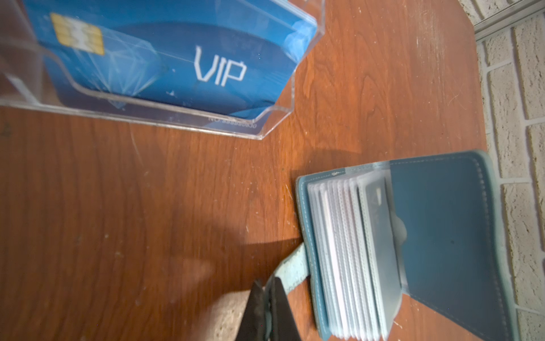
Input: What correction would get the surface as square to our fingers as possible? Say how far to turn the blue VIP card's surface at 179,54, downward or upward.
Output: Turn it 34 degrees up
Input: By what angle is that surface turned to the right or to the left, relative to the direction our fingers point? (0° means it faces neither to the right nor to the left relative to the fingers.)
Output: 18 degrees right
